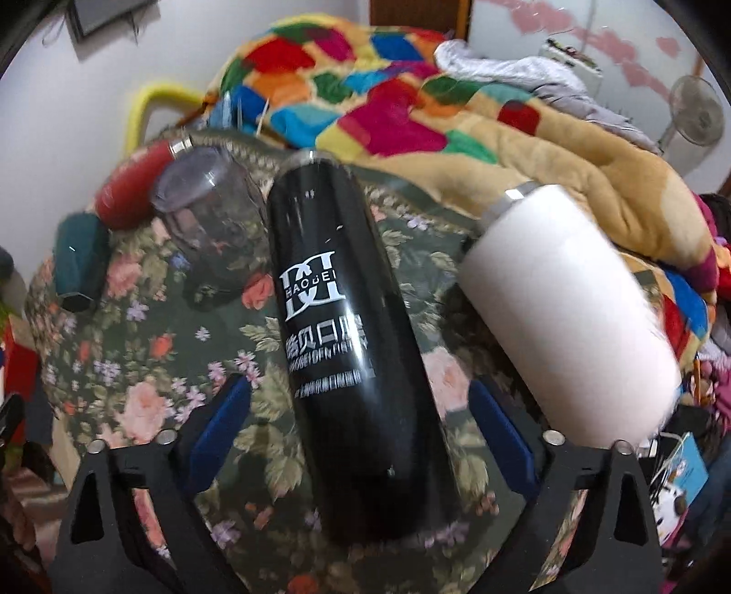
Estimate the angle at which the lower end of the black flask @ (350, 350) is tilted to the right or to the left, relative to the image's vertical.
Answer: 13 degrees to the right.
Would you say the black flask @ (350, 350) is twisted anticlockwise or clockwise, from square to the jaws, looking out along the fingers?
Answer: Anticlockwise.
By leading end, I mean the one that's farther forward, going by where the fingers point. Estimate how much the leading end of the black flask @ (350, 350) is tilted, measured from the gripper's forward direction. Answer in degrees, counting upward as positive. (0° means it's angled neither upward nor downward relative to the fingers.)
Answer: 51
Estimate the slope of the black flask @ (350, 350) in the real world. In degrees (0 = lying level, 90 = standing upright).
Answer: 0 degrees.
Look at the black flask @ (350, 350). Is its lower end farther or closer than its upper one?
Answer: Closer.
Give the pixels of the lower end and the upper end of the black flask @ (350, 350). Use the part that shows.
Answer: (396, 542) and (309, 154)
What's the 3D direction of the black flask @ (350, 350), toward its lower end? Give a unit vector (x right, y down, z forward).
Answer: x=0.23, y=0.88, z=-0.41
